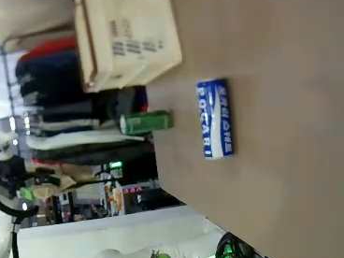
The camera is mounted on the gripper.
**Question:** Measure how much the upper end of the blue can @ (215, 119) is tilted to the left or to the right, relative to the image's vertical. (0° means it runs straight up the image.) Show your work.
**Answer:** Ends: upper (210, 80); lower (219, 158)
Result: Left by 7°

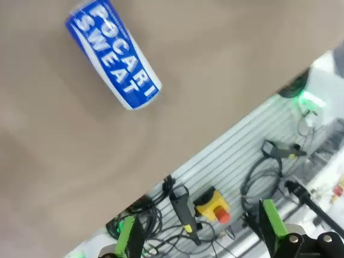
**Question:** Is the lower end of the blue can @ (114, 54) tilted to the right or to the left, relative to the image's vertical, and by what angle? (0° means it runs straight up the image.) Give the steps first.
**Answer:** Ends: lower (146, 105); upper (83, 3)
Result: Right by 32°

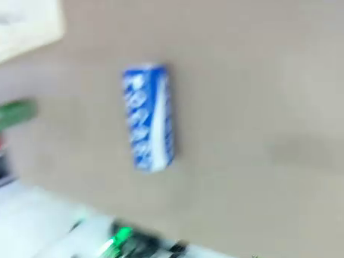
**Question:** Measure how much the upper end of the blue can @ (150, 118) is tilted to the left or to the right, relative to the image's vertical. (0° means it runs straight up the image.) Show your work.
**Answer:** Ends: upper (143, 64); lower (157, 171)
Result: Left by 8°

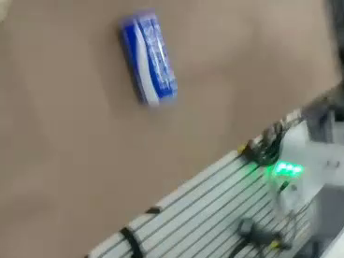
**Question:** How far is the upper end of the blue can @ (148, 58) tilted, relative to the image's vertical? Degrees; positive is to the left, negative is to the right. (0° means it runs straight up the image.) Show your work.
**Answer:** Ends: upper (135, 14); lower (163, 103)
Result: 17

